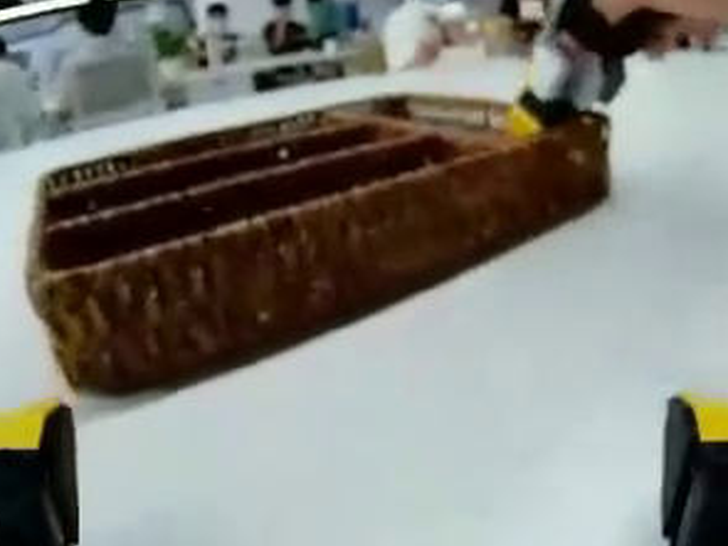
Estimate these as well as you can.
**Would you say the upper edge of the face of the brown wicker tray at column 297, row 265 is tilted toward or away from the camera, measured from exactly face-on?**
Toward

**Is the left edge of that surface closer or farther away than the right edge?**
Closer

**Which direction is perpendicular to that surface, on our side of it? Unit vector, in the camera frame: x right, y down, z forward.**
(0.54, 0.29, -0.79)

